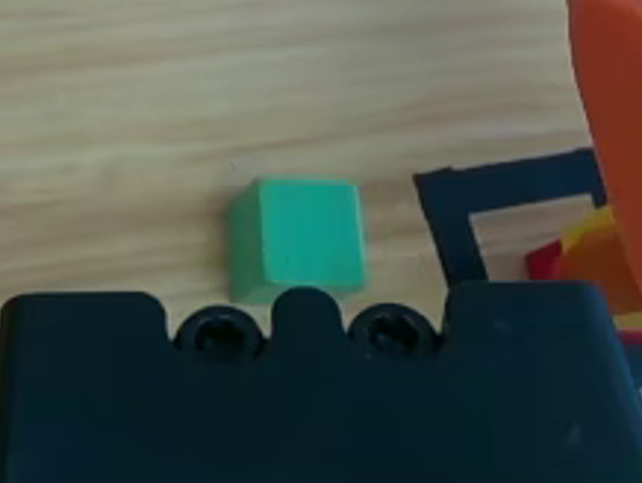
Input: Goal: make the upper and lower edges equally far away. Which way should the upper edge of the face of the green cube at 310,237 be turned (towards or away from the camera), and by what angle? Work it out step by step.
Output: Normal (right, down, forward): [0.34, -0.28, -0.90]
Result: Turn it 18° towards the camera.
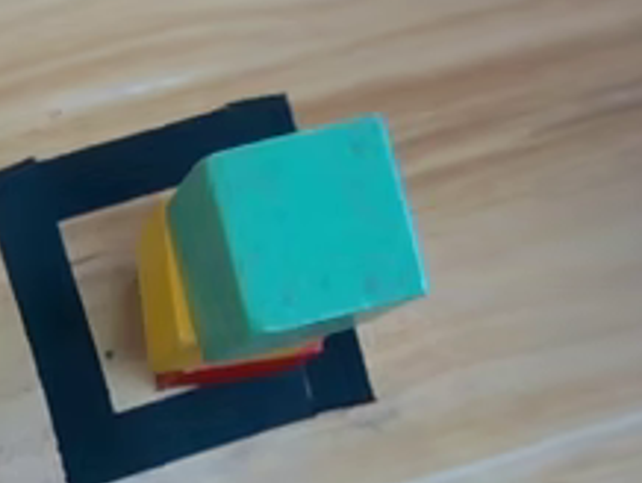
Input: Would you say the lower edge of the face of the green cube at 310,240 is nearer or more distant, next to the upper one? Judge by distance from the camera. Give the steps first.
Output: Normal (right, down, forward): [0.30, -0.15, -0.94]
Result: Nearer.
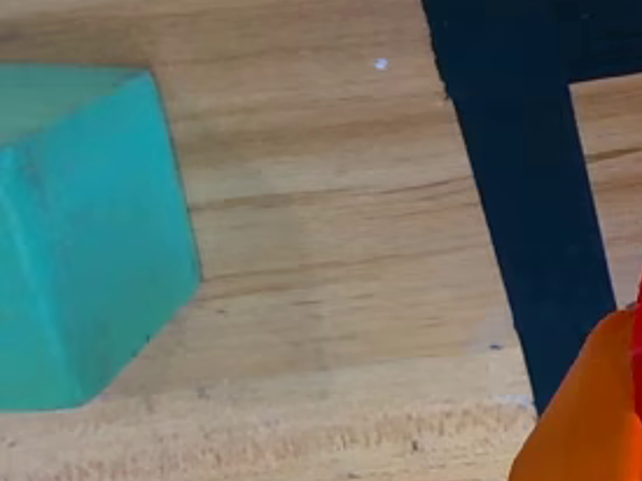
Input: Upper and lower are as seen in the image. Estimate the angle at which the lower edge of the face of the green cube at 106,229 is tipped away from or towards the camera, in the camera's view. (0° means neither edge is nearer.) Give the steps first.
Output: Normal (right, down, forward): [0.94, 0.00, -0.34]
Result: 1° towards.
